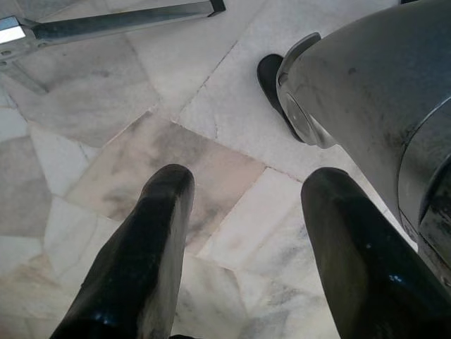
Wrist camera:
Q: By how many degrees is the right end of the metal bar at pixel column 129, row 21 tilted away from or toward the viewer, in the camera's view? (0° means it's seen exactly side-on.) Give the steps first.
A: Ends: right column 214, row 9; left column 34, row 35
Axis, left to right (right, down, forward): [0.52, -0.48, 0.71]
Result: 45° away from the viewer
